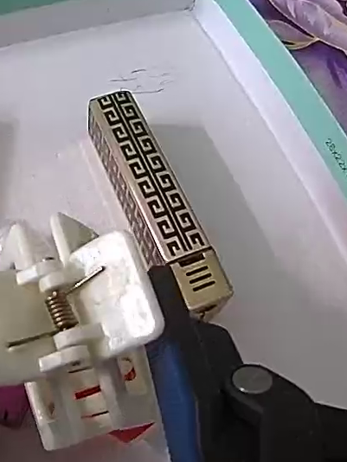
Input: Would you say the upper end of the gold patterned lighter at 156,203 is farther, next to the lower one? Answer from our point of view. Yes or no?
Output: yes
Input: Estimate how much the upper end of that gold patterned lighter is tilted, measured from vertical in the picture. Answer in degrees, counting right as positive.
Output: -27
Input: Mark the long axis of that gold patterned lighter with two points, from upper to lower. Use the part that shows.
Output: 100,94 and 211,313
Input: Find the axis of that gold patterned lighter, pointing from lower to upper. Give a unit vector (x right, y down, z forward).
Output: x=-0.43, y=-0.84, z=0.34
